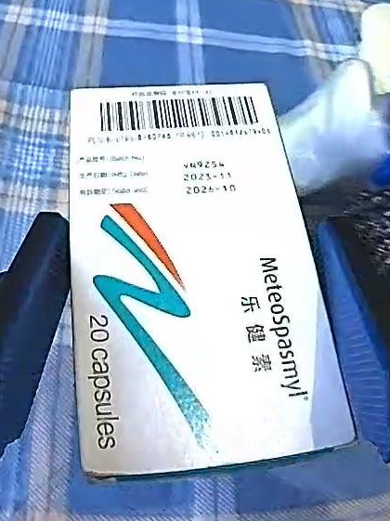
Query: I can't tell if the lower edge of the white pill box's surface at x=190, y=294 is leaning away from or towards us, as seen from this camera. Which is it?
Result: Towards us
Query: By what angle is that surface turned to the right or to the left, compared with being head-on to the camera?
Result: To the right by 2 degrees
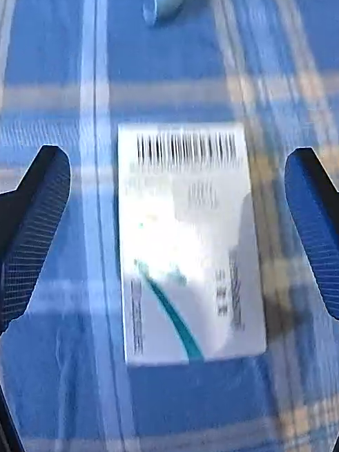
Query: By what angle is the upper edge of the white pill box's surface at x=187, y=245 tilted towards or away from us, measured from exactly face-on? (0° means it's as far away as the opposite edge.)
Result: Away from us by 6 degrees
